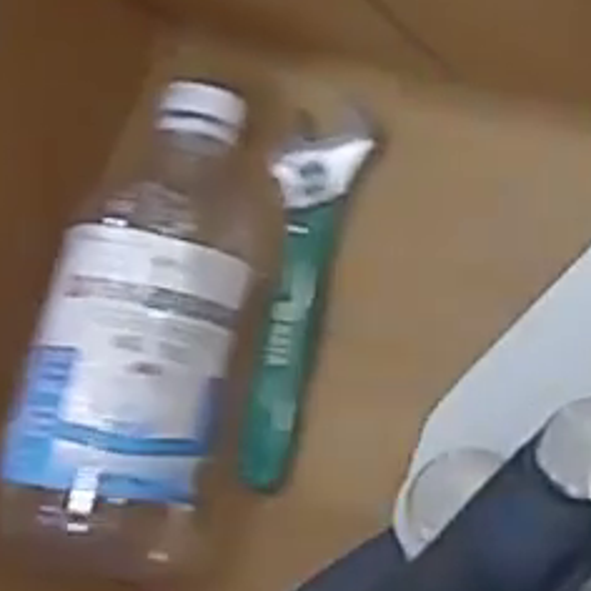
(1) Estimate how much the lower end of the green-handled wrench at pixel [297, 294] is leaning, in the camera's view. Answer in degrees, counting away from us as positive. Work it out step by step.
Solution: Ends: lower [258, 491]; upper [334, 106]
Axis, upper to lower (right, down, forward): x=-0.16, y=0.98, z=-0.13
Result: -8
